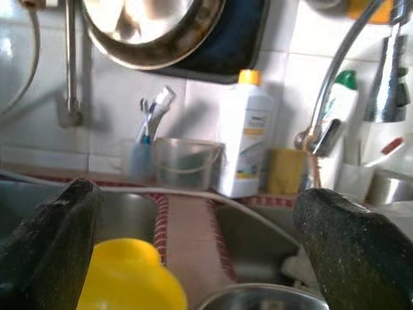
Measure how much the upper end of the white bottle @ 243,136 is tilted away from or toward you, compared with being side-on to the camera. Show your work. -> Ends: upper 250,70; lower 237,198
Axis, lower to upper (right, down, forward): (0.08, -0.99, -0.15)
Result: 5° toward me.
